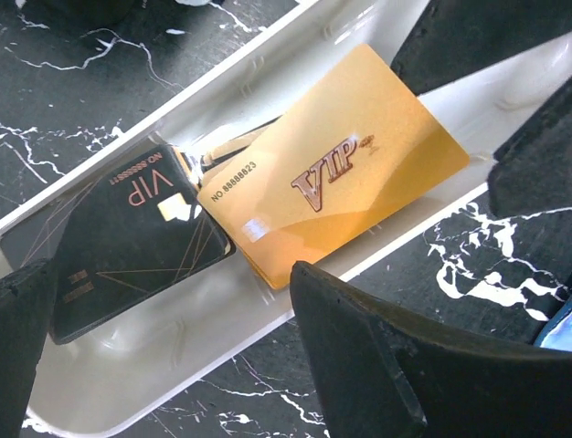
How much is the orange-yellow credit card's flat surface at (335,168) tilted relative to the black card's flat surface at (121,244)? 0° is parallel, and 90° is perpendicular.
17 degrees.
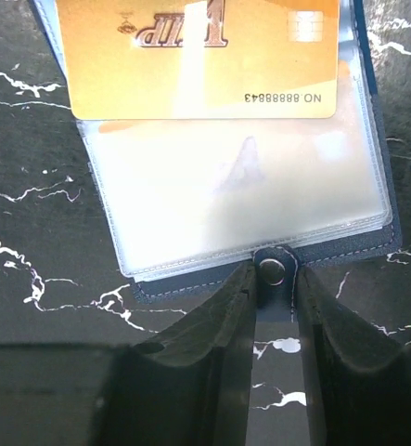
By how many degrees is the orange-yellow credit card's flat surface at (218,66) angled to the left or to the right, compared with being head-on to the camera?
7 degrees left.
